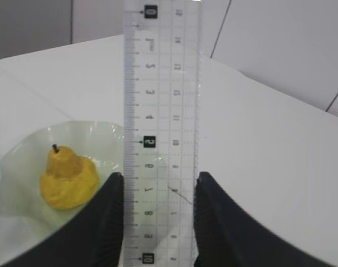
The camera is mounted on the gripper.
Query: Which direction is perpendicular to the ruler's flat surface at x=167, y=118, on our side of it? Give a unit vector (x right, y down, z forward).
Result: (0.08, 0.05, -1.00)
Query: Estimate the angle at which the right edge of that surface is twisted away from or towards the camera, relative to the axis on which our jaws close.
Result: away by 1 degree
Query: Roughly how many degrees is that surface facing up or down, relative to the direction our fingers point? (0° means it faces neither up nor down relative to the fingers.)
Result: up by 24 degrees
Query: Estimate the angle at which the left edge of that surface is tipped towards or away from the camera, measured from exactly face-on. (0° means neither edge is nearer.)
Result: towards by 4 degrees
